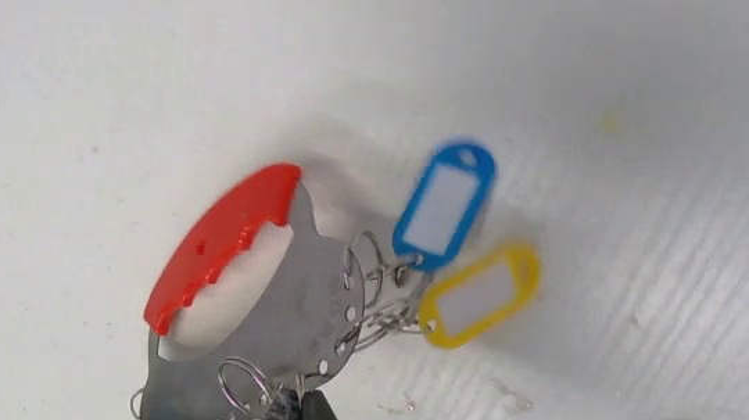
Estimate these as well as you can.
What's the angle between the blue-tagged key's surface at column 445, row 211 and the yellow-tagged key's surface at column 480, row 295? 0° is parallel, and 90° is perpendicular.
1 degree.
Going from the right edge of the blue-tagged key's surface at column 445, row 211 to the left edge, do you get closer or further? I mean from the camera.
Further.
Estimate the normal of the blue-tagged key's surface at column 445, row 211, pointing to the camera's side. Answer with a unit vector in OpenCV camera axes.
(-0.32, 0.01, -0.95)
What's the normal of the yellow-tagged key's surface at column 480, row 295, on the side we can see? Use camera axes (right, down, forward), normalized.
(-0.31, 0.03, -0.95)
